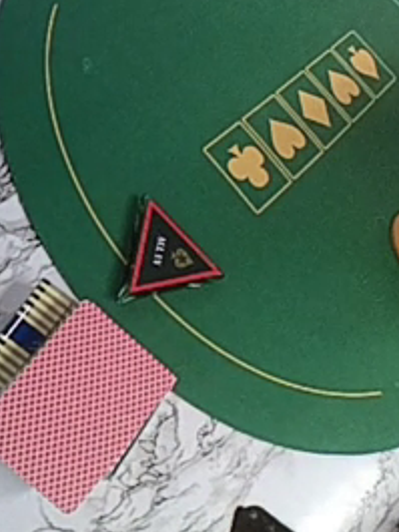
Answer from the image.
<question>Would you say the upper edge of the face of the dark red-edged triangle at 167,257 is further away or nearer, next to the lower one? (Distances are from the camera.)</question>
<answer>Further away.</answer>
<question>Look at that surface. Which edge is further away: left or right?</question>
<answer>Right.</answer>
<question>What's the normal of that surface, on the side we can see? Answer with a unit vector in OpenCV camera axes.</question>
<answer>[0.44, -0.33, -0.84]</answer>
